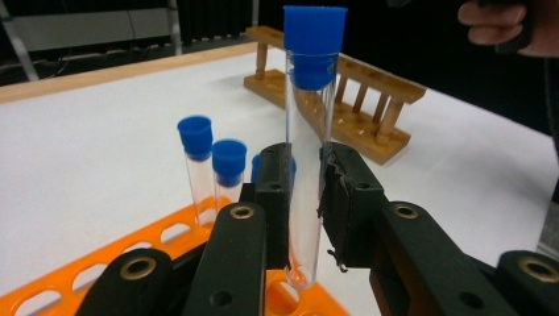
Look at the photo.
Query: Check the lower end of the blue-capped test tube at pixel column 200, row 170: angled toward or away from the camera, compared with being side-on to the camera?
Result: away from the camera
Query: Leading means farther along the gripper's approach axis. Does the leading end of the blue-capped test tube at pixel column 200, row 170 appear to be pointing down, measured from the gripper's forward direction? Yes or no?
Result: yes
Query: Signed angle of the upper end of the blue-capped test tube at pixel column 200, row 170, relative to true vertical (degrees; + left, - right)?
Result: 3
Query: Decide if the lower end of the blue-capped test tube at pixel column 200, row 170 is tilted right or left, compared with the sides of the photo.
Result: right
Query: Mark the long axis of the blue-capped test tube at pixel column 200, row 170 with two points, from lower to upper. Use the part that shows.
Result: column 208, row 224 and column 192, row 116
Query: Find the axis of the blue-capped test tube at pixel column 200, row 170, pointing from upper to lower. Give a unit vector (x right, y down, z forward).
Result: [-0.06, 0.76, 0.64]
